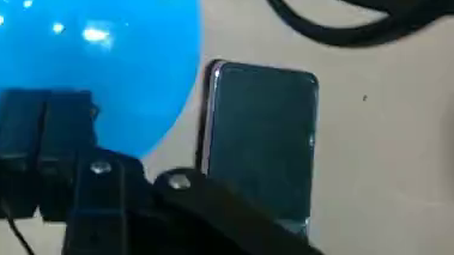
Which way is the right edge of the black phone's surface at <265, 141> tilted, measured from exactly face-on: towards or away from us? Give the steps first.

Normal (right, down, forward): (0.62, 0.18, -0.76)
Result: Away from us

